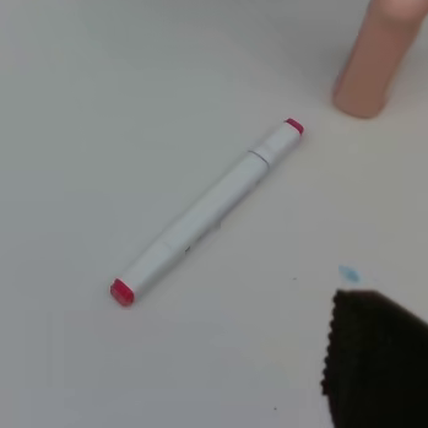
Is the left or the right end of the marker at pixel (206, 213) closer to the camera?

The left end

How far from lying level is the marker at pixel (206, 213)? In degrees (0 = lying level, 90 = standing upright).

0 deg

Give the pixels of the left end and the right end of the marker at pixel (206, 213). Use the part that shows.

(115, 299) and (301, 125)

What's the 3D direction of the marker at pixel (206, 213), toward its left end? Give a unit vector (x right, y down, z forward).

[-0.64, 0.61, -0.47]

